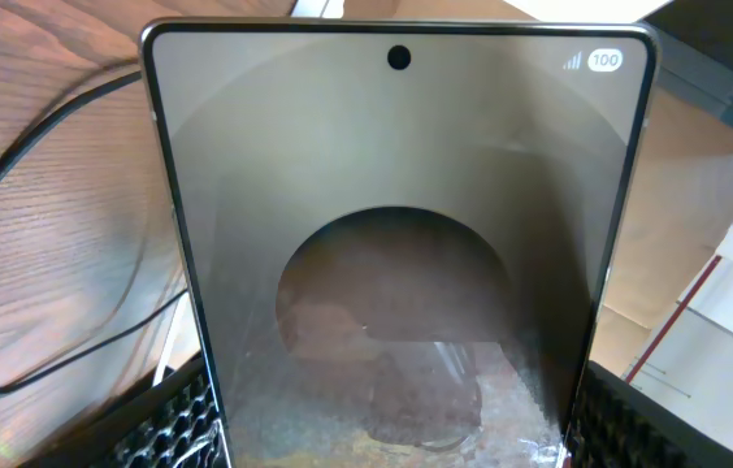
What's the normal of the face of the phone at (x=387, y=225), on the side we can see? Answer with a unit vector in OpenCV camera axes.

[-0.05, 0.36, -0.93]

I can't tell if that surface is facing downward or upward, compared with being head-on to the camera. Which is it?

down

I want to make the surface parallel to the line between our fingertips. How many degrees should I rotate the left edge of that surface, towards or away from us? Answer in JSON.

{"turn": "away", "degrees": 1}

